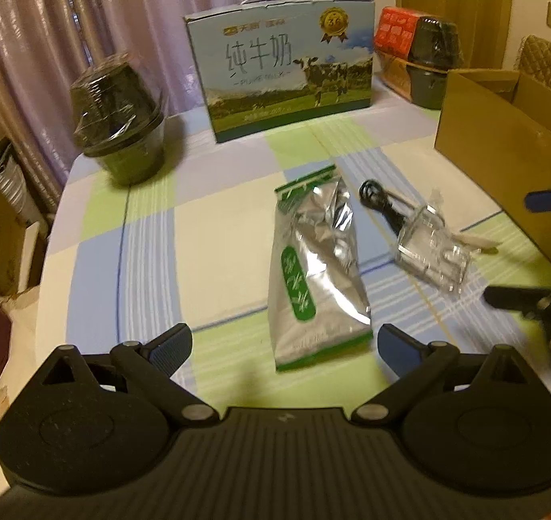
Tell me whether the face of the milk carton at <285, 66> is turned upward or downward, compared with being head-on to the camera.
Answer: down
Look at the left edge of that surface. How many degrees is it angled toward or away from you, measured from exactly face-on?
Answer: 21° toward
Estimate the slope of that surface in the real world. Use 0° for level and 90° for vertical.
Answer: 89°
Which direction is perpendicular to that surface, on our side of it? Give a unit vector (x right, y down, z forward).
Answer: (0.33, 0.75, -0.58)
